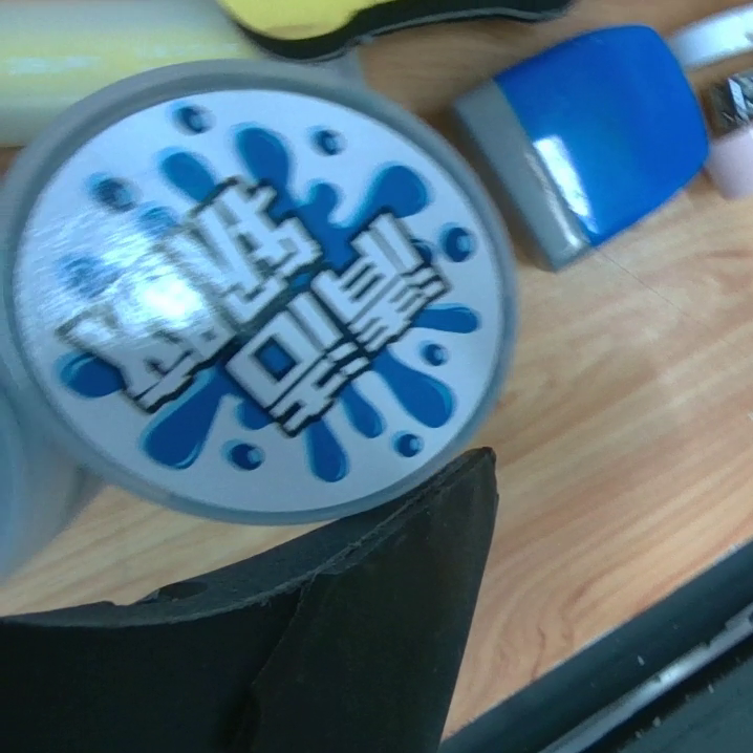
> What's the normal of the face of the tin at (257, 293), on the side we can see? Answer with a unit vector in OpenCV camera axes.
x=0.01, y=0.20, z=-0.98
